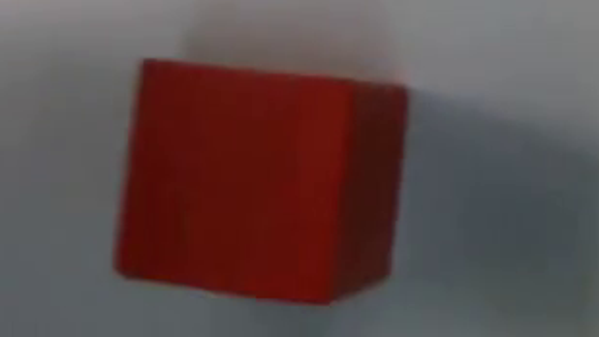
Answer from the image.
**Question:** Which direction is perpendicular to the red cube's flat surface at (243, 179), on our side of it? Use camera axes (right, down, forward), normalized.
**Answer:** x=-0.35, y=0.03, z=-0.94

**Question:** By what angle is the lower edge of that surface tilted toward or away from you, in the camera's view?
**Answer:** 2° away from me

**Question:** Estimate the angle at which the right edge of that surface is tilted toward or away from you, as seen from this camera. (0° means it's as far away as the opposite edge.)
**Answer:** 23° toward me

